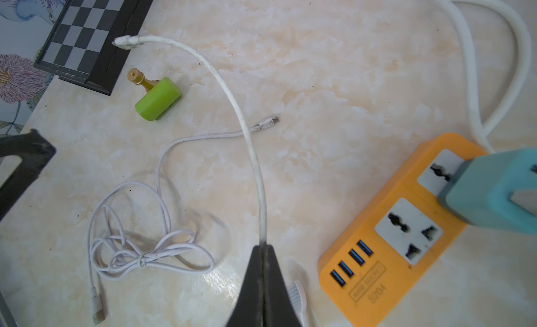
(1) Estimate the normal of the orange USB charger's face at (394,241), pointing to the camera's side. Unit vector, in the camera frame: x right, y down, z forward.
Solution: x=-0.22, y=-0.17, z=-0.96
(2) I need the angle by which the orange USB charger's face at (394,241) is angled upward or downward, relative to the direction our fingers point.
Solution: 40 deg up
